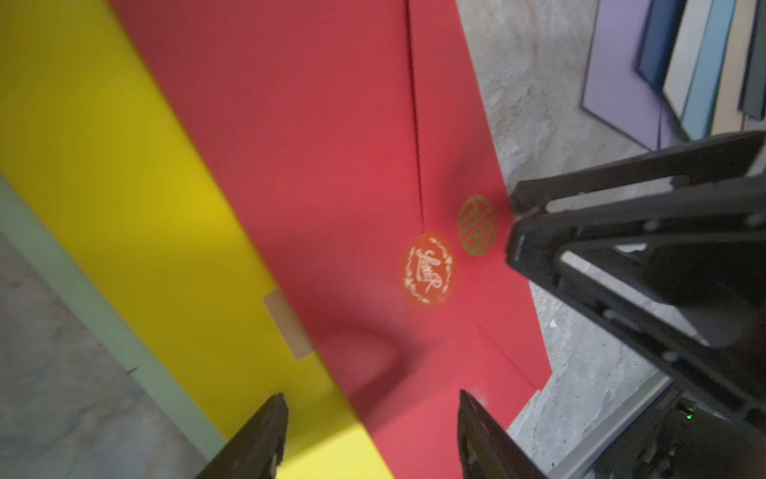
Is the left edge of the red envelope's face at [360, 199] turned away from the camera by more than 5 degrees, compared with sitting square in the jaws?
No.

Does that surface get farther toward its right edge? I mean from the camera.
Yes.

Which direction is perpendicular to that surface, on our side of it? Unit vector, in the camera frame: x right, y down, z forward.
[0.44, 0.12, -0.89]

